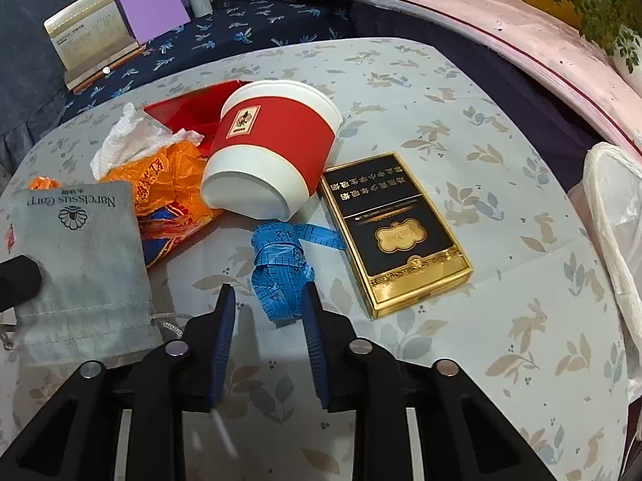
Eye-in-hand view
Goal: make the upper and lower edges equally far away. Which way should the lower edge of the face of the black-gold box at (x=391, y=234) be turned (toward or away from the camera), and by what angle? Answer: turn it away from the camera by 34 degrees
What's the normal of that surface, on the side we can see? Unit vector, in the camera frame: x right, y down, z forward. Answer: (-0.10, -0.54, -0.84)
